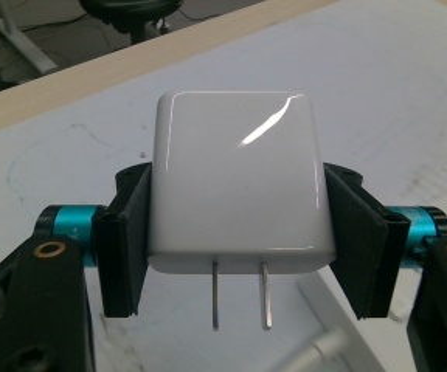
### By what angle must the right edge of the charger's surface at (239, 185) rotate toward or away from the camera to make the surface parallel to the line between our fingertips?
0 deg

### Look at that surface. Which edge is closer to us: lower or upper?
lower

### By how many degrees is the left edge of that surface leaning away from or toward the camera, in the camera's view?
toward by 5 deg

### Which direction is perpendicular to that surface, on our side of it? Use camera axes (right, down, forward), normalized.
(0.04, -0.41, -0.91)

